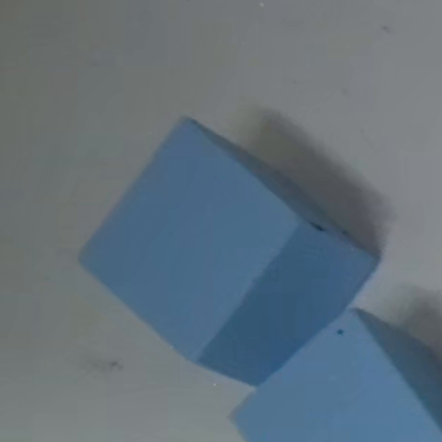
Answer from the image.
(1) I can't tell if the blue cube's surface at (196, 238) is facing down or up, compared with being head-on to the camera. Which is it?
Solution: up
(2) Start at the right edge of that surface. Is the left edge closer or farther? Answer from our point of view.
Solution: farther
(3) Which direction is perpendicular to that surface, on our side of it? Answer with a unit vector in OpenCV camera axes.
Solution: x=-0.70, y=-0.35, z=-0.62
